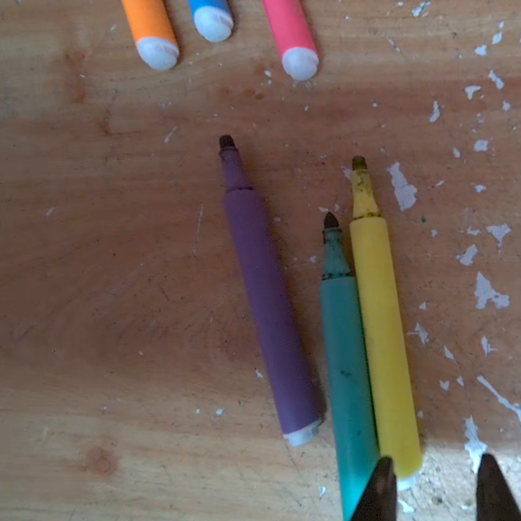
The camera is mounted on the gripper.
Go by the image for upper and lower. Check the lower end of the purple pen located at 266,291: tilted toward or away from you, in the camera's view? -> Toward.
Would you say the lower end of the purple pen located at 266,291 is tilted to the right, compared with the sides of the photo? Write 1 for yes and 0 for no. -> 1
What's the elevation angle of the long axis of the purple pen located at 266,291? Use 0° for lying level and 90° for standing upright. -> 0 deg.
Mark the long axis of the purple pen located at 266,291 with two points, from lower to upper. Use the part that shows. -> 306,442 and 225,135
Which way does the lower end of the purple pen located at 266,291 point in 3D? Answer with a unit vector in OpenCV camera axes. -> [0.24, 0.95, -0.20]
